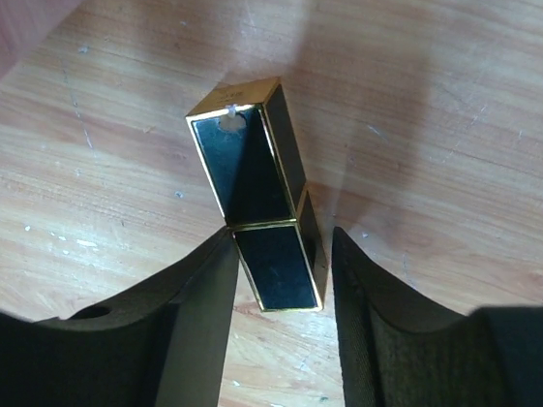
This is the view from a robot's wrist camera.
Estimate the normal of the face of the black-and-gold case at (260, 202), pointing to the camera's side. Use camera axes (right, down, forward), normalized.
[-0.20, 0.54, -0.82]
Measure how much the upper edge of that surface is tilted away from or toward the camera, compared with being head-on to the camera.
toward the camera by 33 degrees
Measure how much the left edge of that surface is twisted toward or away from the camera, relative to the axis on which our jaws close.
away from the camera by 8 degrees
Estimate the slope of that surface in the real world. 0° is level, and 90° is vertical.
1 degree
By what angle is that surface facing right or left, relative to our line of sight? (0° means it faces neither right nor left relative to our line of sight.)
left by 15 degrees
